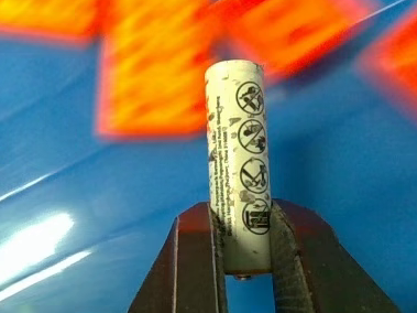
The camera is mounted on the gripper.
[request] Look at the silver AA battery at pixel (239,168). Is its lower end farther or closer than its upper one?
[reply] Closer.
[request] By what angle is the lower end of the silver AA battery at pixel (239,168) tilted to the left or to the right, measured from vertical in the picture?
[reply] 4 degrees to the right.
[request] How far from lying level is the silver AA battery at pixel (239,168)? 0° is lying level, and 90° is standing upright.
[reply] 2 degrees.
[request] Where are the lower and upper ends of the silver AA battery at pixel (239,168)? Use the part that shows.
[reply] (245,275) and (232,60)
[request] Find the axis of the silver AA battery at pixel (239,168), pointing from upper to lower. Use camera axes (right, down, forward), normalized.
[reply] [0.05, 0.97, -0.25]
